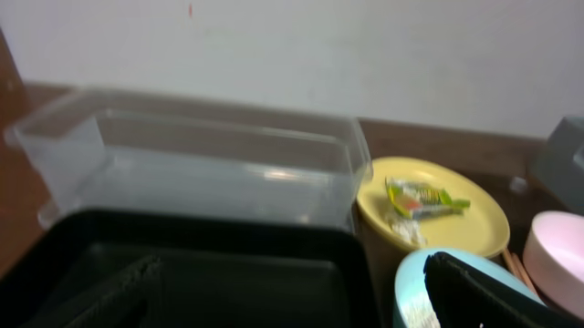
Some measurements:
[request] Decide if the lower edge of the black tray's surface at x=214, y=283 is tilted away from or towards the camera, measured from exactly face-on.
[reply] towards
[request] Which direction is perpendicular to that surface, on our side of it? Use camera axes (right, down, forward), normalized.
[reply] x=0.10, y=-0.84, z=-0.54
